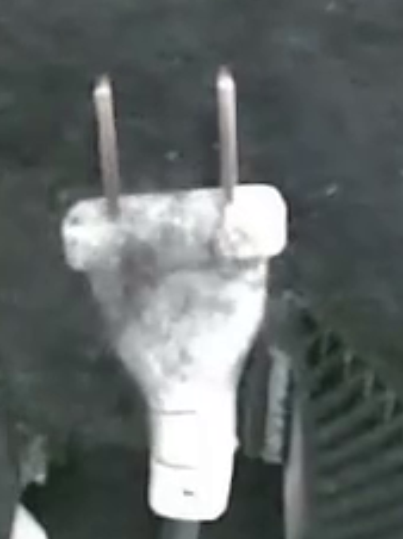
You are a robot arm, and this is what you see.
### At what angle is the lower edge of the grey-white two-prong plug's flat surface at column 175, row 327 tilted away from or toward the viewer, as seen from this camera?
10 degrees away from the viewer

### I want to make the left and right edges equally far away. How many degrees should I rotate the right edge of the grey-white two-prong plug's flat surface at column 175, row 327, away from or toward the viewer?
turn it 4 degrees away from the viewer

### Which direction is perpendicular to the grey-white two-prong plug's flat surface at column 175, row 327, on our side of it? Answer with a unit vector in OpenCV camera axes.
(-0.04, 0.12, -0.99)

